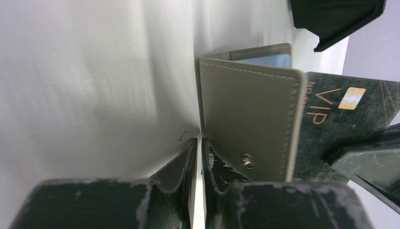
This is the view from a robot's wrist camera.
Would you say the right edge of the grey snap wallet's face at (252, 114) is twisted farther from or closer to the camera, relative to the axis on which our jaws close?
Closer
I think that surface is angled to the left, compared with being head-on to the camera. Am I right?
Yes
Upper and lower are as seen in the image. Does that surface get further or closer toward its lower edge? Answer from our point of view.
Further
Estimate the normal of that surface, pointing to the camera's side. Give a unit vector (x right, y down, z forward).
(-0.86, 0.27, -0.44)
